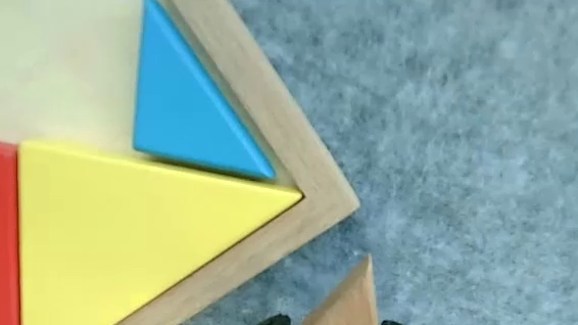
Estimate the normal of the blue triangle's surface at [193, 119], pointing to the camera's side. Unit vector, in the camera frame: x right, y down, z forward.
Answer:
(-0.10, 0.11, -0.99)
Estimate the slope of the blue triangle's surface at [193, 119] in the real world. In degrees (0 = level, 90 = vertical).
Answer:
0 deg
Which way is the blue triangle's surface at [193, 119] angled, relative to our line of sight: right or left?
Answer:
left
